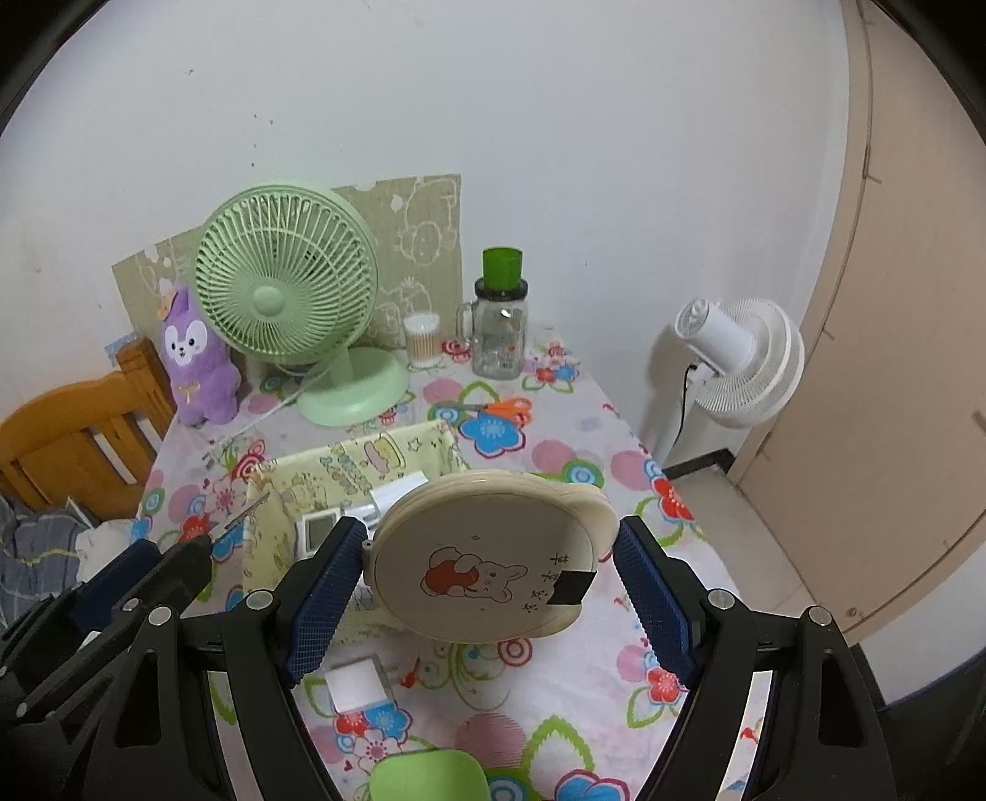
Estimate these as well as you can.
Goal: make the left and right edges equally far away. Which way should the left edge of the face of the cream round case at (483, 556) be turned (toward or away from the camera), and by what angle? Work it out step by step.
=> Normal (right, down, forward): x=0.13, y=0.28, z=-0.95
Result: turn it away from the camera by 8°
